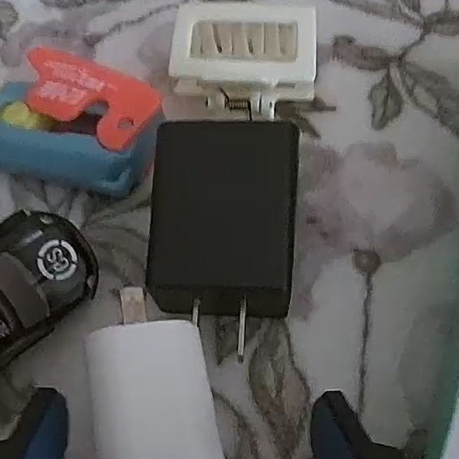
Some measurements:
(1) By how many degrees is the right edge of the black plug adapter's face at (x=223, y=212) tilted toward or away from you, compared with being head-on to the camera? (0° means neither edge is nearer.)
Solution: toward by 4 deg
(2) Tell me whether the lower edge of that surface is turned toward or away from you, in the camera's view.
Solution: toward
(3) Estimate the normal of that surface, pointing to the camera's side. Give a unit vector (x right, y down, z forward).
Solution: [-0.05, -0.39, -0.92]
